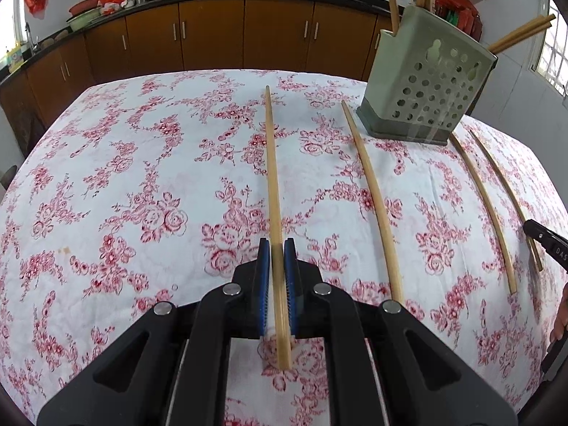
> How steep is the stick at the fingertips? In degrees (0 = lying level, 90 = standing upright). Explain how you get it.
Ends: upper 267,85; lower 285,369
Axis, lower to upper (right, down, forward): [-0.08, -0.84, 0.53]
Up: [0.11, -0.54, -0.84]
Result: 0°
